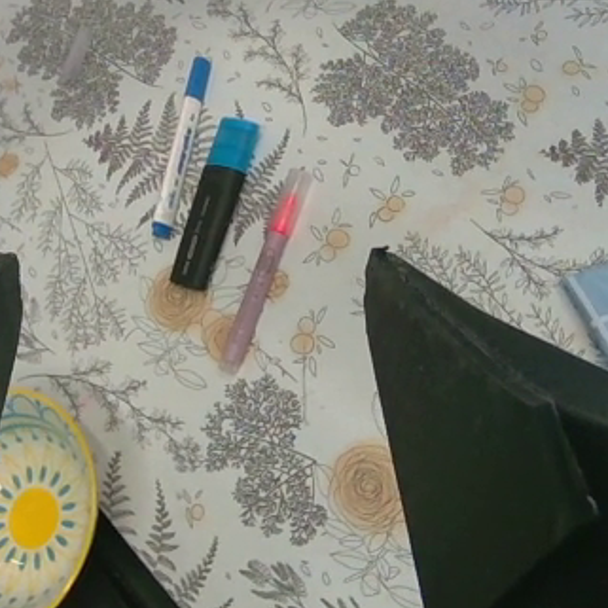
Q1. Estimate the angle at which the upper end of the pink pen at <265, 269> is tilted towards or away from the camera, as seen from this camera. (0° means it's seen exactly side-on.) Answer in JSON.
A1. {"direction": "away", "degrees": 9}

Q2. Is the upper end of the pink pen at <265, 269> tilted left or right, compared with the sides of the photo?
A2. right

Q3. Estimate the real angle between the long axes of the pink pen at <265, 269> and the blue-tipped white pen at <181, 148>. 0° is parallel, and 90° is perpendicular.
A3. 12 degrees

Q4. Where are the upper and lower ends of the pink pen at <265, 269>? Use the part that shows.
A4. <302, 170> and <227, 369>

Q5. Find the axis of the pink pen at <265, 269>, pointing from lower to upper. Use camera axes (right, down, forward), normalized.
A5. [0.35, -0.93, 0.12]

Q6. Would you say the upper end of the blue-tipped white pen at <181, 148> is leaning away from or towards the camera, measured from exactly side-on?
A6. away

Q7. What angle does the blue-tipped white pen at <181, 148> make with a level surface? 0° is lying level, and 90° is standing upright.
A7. 1 degree

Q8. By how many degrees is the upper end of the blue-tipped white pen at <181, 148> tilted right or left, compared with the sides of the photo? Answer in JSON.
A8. {"direction": "right", "degrees": 13}

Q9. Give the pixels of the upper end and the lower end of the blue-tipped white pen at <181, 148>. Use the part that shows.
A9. <203, 57> and <160, 238>

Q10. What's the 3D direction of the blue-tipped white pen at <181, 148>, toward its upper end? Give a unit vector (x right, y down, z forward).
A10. [0.17, -0.96, 0.22]

